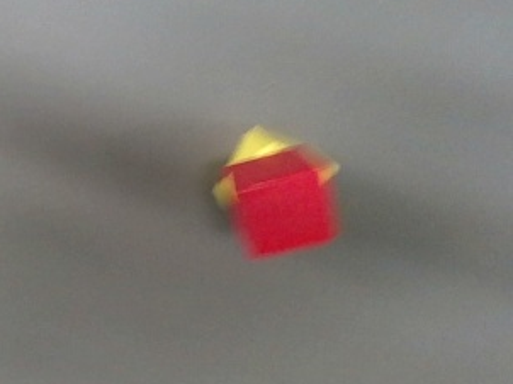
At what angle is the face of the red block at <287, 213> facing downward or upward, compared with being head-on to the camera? downward by 26°
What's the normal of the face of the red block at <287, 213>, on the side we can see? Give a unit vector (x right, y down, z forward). [0.10, 0.41, -0.91]
